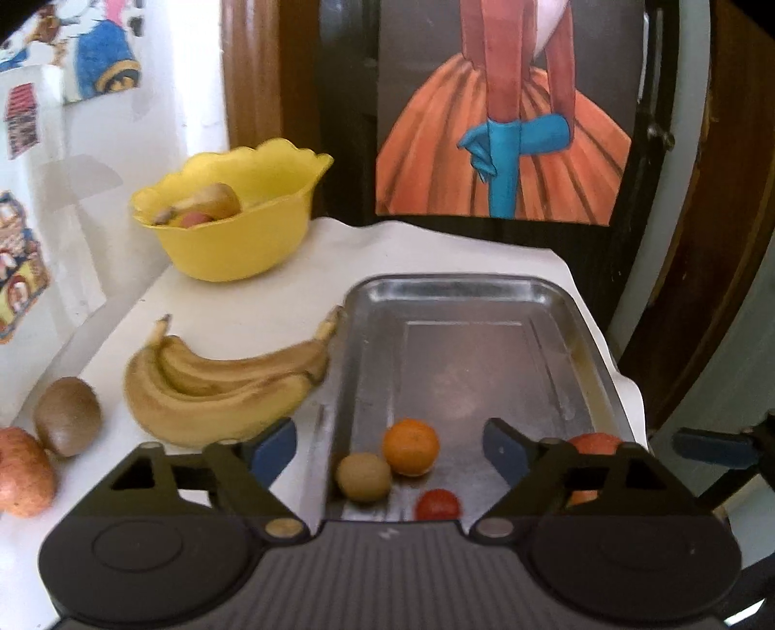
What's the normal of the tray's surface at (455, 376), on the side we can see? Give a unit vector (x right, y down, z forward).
x=-0.02, y=-0.78, z=-0.63
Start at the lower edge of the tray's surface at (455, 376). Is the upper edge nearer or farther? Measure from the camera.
farther
